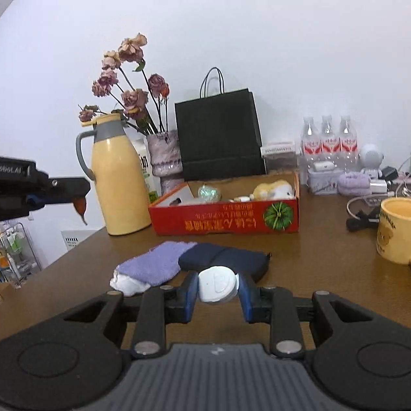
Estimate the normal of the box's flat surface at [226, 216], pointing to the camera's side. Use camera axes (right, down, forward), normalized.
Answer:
x=-0.32, y=0.37, z=-0.87
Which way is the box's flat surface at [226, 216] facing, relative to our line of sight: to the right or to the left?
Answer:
To the left.
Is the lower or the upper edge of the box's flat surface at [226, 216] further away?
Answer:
The lower edge.
